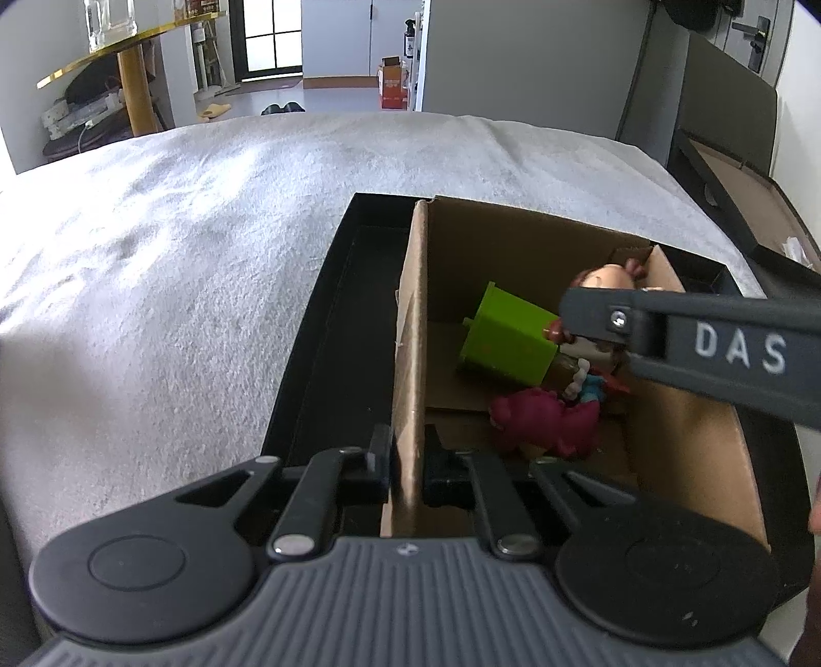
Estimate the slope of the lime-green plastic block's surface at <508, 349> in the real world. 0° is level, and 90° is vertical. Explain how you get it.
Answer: Normal (right, down, forward): (-0.26, 0.28, -0.93)
Up: (0.05, -0.65, -0.75)
Result: 60 degrees
